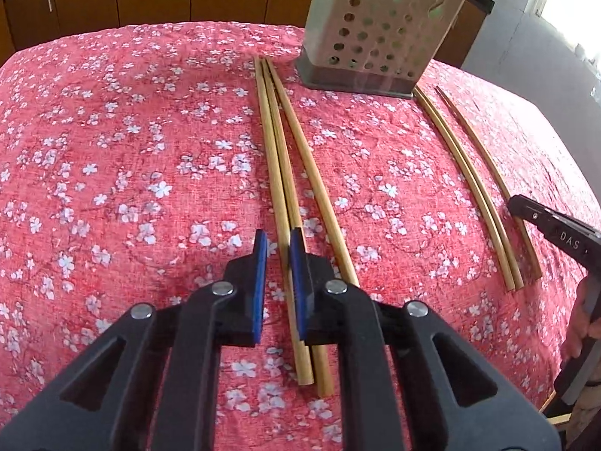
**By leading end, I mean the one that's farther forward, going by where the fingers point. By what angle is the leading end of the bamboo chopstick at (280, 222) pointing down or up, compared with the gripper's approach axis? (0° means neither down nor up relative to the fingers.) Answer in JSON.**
{"direction": "up", "degrees": 38}

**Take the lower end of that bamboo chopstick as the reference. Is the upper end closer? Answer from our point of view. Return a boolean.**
False

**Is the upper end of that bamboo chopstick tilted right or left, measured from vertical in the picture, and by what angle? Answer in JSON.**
{"direction": "left", "degrees": 8}

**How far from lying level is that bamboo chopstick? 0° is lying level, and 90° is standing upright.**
0°.

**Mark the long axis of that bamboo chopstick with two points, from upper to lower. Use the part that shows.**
(258, 56) and (303, 385)

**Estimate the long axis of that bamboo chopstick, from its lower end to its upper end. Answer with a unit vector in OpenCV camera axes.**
x=-0.16, y=-0.89, z=0.42

